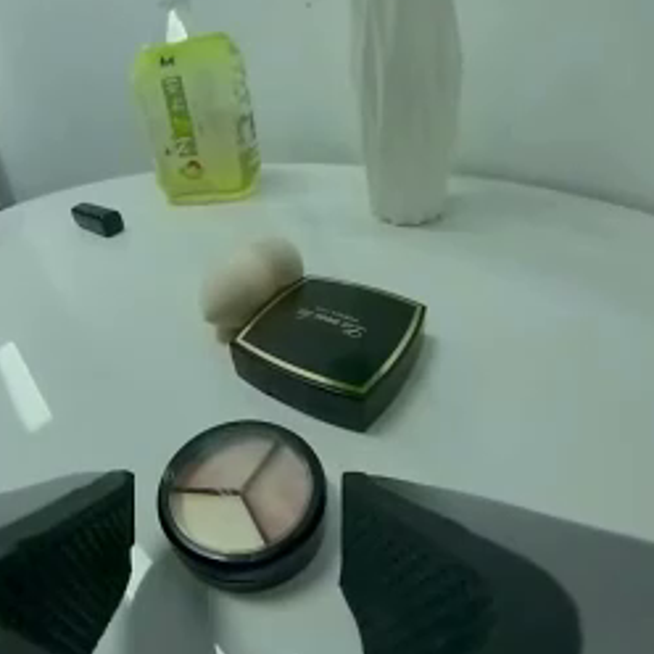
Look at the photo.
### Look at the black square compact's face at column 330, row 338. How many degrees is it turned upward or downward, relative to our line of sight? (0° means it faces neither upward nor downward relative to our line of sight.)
49° up

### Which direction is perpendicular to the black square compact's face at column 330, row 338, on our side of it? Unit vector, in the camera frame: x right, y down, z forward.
x=-0.04, y=-0.77, z=-0.63

